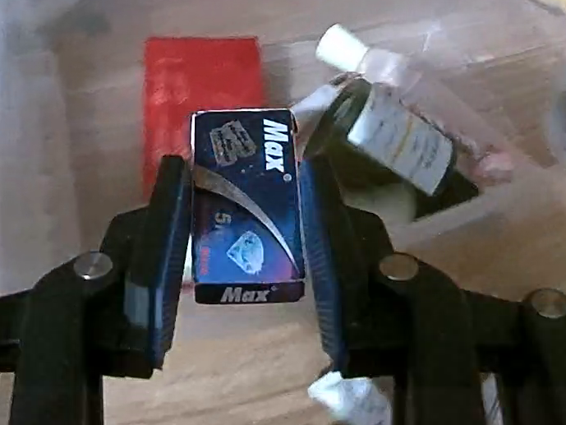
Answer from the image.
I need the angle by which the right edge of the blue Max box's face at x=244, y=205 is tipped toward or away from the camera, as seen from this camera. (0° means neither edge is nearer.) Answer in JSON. {"direction": "away", "degrees": 1}
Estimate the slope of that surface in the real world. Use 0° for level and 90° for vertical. 8 deg.
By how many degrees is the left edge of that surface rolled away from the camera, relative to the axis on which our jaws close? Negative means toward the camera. 0
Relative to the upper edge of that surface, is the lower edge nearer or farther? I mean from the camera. Nearer.
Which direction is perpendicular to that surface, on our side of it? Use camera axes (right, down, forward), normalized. (0.07, -0.33, -0.94)
